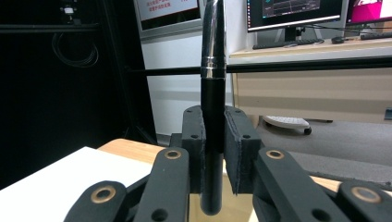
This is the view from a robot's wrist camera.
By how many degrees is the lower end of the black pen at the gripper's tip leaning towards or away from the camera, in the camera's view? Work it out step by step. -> Ends: lower (213, 214); upper (214, 0)
Axis, upper to lower (right, down, forward): x=0.01, y=0.99, z=0.16
Result: 11° away from the camera
